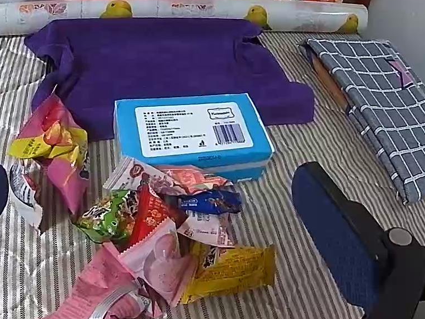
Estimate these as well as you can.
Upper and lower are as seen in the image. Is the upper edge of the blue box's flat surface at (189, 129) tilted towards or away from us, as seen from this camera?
away
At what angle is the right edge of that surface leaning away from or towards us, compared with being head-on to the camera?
away by 13°
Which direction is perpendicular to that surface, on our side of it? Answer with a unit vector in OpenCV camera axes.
[0.23, -0.57, -0.79]
